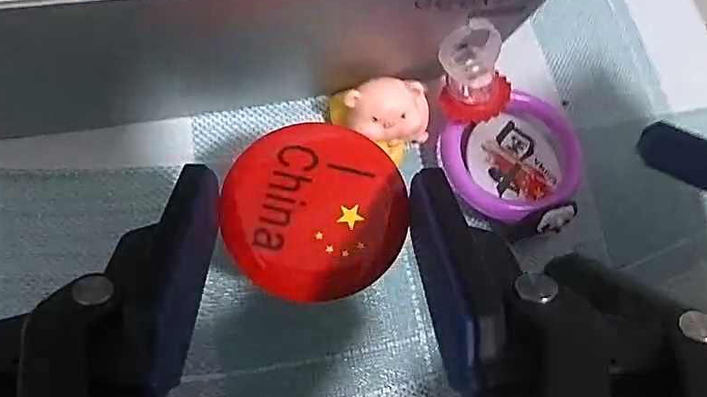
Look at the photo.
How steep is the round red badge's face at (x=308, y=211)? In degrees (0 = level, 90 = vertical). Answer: 21 degrees
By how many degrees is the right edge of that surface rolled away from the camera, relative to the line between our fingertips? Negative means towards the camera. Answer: -5
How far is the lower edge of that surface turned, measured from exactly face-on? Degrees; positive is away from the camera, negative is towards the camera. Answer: -18
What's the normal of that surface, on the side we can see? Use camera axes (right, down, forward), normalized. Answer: [0.00, -0.32, -0.95]
